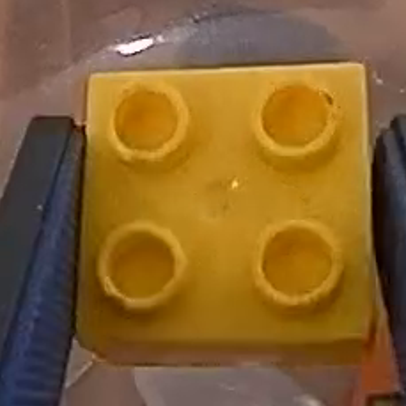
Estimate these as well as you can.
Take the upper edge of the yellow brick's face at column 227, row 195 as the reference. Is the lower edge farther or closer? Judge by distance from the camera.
closer
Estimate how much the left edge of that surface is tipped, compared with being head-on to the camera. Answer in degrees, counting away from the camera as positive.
4
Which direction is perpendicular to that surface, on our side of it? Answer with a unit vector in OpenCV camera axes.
[-0.10, -0.20, -0.98]
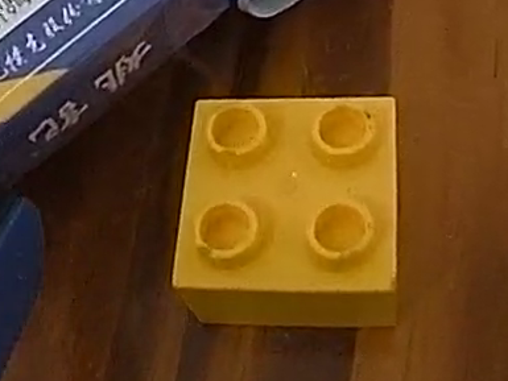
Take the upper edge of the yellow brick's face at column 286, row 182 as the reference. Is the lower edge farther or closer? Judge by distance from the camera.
closer
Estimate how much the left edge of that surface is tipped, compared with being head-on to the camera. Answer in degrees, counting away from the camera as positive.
8
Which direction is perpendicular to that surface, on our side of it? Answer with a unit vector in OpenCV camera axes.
[-0.16, -0.34, -0.93]
